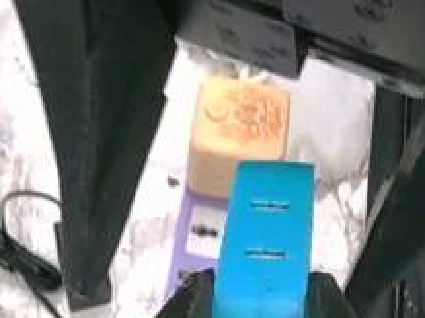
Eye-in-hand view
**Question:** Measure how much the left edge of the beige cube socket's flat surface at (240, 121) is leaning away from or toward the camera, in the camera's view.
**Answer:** toward the camera by 8 degrees

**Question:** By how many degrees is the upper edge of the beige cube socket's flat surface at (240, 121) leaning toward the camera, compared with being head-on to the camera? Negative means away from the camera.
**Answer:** -31

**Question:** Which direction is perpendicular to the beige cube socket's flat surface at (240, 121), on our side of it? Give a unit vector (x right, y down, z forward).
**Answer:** (0.09, -0.47, -0.88)

